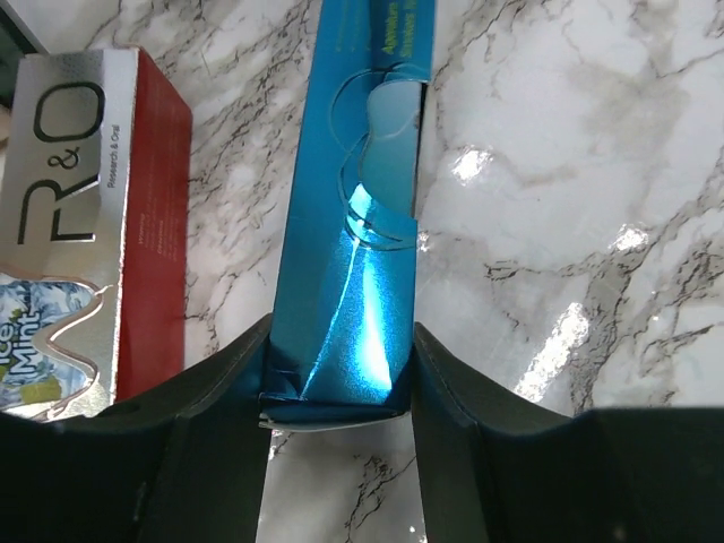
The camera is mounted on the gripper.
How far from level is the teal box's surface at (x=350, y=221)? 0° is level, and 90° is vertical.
7 deg

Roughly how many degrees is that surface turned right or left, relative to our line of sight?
2 deg right

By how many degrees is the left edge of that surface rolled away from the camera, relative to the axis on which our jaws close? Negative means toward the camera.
-4

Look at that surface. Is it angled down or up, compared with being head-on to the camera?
up

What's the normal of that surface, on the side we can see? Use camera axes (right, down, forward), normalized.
x=0.06, y=-0.22, z=-0.97

